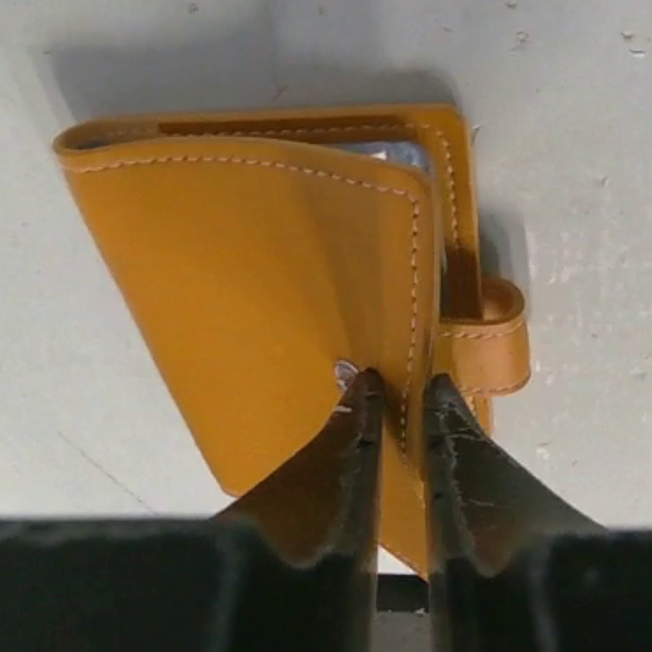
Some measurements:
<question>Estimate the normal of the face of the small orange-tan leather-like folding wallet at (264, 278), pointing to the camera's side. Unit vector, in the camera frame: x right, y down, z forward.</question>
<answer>x=-0.34, y=0.60, z=-0.72</answer>
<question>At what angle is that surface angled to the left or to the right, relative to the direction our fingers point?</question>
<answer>left by 15°</answer>
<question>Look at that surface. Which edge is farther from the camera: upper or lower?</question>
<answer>lower</answer>
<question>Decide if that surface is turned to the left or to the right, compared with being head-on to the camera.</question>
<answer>left</answer>
